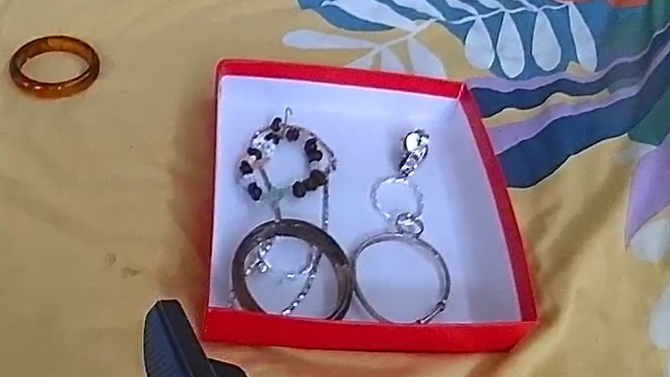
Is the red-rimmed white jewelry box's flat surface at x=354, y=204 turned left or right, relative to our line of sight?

right

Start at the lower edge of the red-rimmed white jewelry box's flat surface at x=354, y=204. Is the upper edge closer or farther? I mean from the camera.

farther

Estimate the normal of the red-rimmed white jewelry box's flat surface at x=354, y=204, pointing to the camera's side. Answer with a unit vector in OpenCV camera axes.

x=0.23, y=-0.64, z=-0.74

